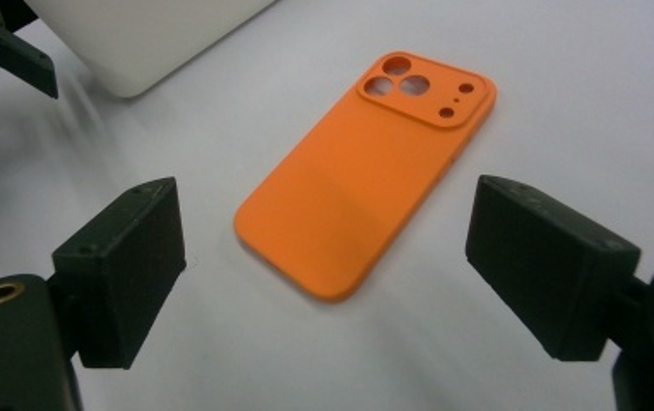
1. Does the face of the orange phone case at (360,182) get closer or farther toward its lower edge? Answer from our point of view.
Closer
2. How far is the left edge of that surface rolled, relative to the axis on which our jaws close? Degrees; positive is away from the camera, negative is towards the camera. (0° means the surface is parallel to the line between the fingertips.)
14
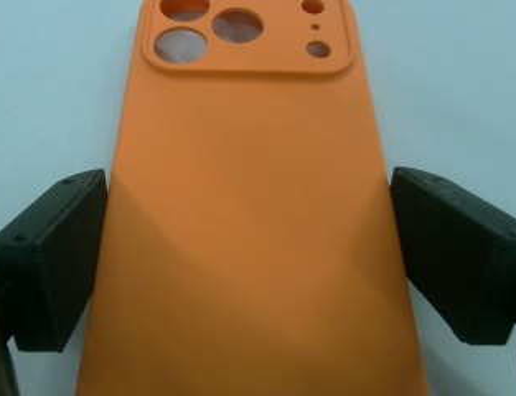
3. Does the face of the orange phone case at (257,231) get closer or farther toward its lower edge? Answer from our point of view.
Closer
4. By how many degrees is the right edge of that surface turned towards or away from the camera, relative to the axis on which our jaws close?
0°
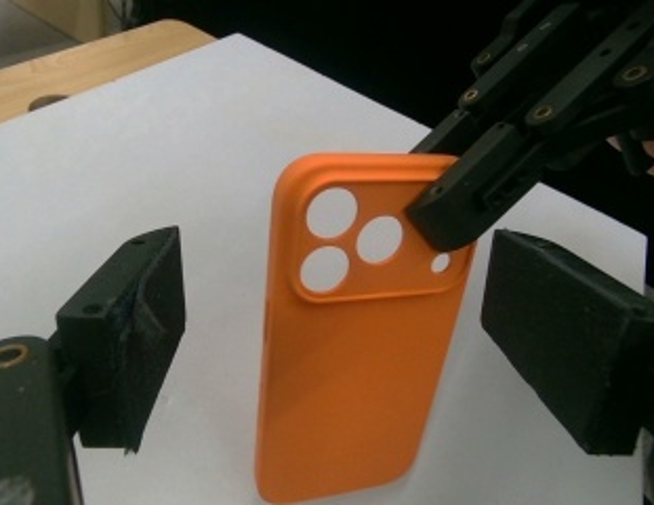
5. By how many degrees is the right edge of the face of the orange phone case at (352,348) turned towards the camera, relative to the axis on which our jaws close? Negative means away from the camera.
-15
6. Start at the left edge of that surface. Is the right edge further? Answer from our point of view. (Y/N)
Y
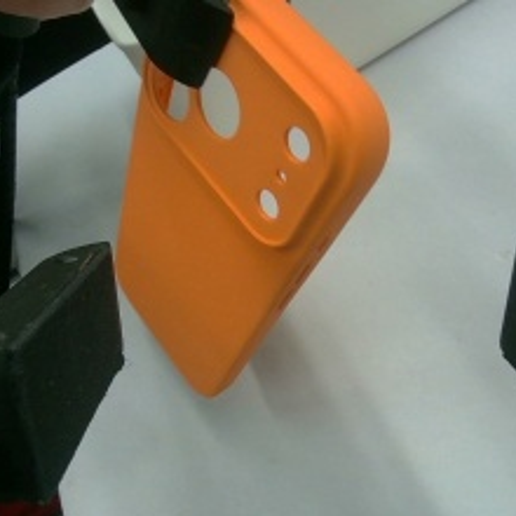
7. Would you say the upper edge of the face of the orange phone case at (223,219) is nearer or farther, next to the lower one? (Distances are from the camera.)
Nearer
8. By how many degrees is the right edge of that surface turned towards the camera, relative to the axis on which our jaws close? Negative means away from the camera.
44
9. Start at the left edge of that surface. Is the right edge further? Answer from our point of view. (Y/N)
N
